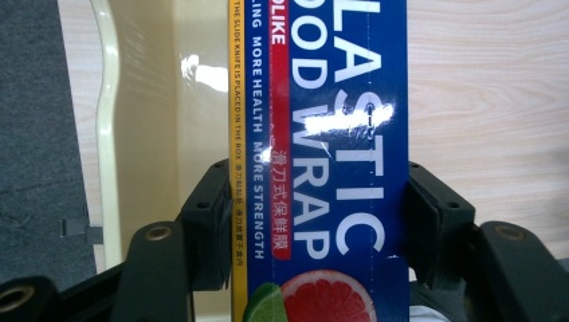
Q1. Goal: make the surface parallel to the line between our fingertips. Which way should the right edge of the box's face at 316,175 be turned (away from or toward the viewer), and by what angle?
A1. turn it 5° toward the viewer

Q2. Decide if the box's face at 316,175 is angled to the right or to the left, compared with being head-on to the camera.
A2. to the right

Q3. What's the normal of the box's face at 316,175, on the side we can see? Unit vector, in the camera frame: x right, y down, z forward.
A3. (0.08, -0.03, -1.00)

